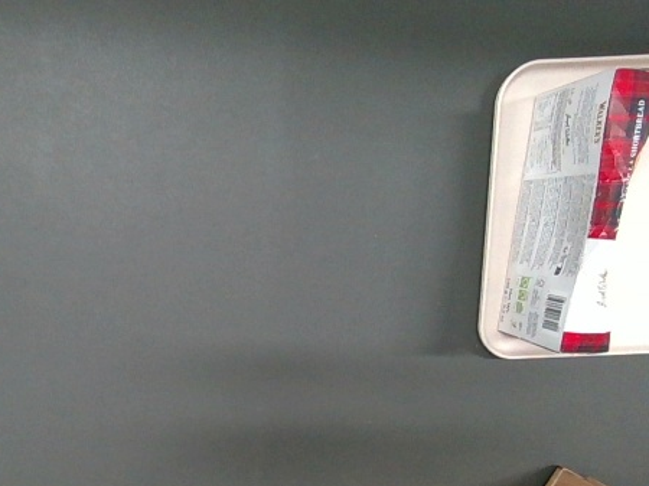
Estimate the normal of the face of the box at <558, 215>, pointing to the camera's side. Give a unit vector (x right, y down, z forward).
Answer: [-0.97, -0.06, -0.22]
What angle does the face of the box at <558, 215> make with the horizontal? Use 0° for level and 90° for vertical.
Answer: 89 degrees.
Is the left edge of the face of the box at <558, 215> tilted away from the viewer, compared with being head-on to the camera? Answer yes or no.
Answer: Yes.
